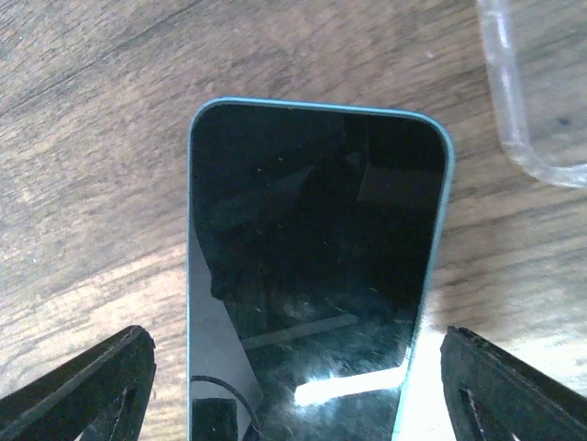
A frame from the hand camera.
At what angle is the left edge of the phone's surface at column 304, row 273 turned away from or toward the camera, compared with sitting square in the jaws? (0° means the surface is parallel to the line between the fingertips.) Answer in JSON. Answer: {"direction": "away", "degrees": 15}
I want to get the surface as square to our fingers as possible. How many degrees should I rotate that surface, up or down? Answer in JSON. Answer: {"turn": "down", "degrees": 10}
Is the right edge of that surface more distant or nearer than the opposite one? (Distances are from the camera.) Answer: Nearer
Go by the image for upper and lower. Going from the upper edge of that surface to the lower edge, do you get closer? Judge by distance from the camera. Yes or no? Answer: No
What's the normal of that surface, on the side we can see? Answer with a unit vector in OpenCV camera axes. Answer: (-0.26, 0.25, -0.93)
